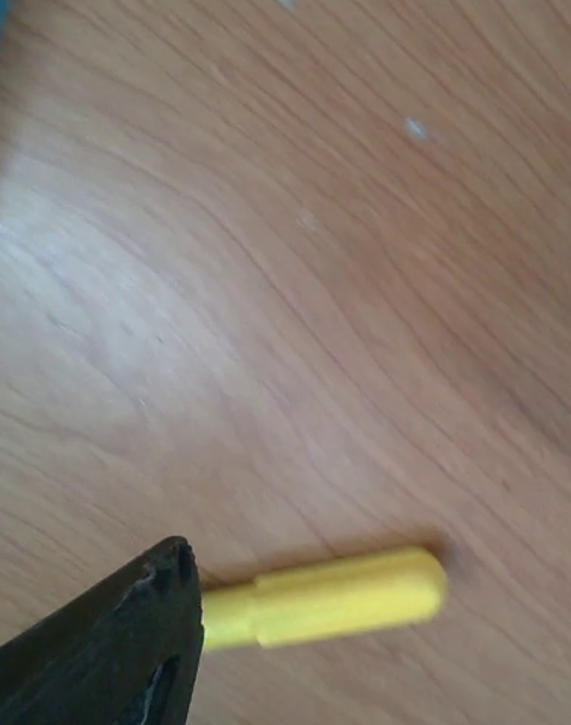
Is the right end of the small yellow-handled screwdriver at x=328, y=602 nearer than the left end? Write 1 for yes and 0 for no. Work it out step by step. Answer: Ends: right x=446, y=580; left x=203, y=625
Axis, left to right (right, down, forward): (0.92, -0.24, -0.30)
Result: 1
